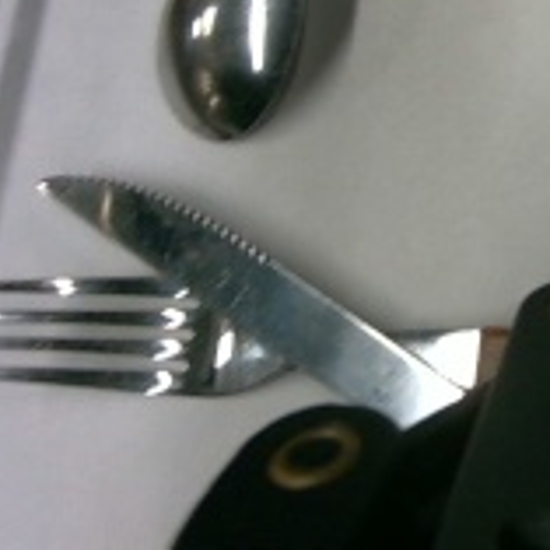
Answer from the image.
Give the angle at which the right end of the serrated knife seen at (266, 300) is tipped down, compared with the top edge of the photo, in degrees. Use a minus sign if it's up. 33
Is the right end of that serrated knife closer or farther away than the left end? Closer
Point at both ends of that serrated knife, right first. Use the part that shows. (448, 416) and (58, 165)
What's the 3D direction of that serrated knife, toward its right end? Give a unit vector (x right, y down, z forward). (0.72, 0.52, -0.46)
